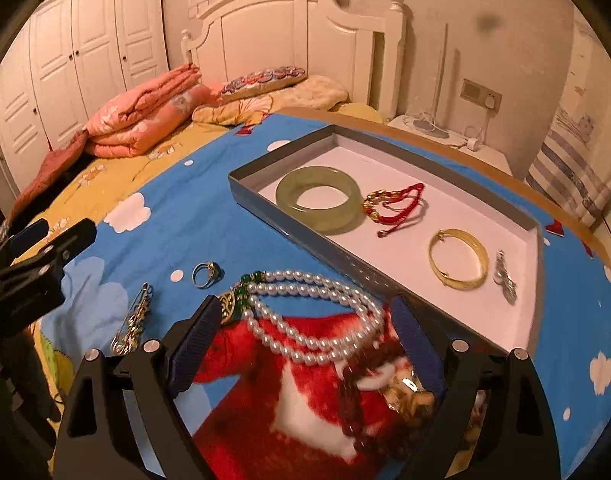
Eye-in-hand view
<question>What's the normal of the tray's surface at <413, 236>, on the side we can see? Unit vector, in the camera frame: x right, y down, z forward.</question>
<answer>x=-0.03, y=-0.65, z=-0.76</answer>
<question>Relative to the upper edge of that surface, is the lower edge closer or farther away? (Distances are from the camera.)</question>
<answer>closer</answer>
